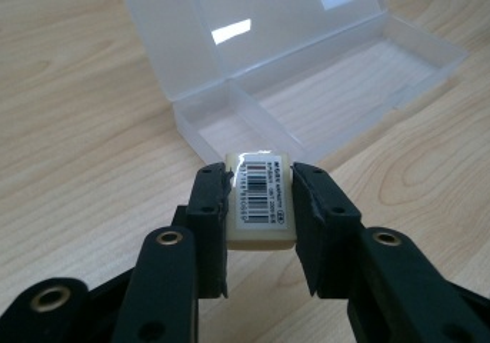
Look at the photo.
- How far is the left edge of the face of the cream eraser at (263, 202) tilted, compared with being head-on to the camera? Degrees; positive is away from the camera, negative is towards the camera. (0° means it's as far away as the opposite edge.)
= -8
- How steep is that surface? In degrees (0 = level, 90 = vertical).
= 4°
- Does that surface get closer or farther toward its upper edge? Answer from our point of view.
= Farther
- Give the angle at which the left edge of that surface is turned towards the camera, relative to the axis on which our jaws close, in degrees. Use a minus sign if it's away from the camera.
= 2
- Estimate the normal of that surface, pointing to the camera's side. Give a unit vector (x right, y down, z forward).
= x=0.07, y=-0.53, z=-0.84
